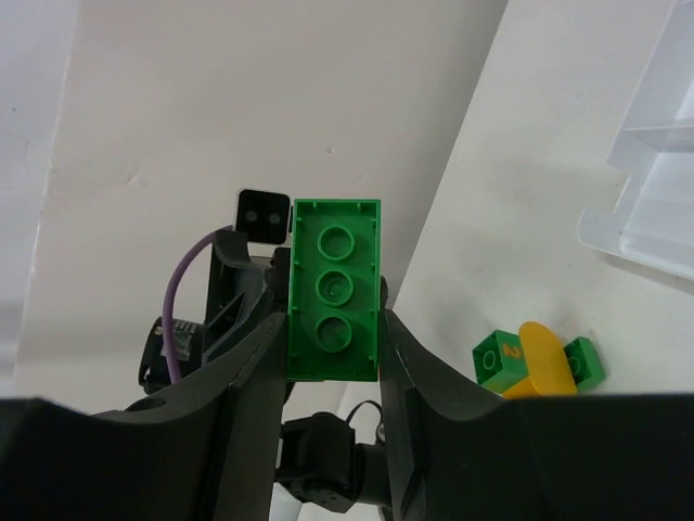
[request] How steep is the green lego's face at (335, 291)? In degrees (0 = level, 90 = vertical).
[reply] 71 deg
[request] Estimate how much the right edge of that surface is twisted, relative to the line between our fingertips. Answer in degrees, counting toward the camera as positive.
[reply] 2
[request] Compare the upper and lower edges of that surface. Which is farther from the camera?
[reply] the upper edge
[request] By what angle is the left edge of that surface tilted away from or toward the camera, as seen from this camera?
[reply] 4 deg away from the camera
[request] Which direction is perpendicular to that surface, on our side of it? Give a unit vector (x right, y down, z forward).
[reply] (-0.05, -0.25, -0.97)
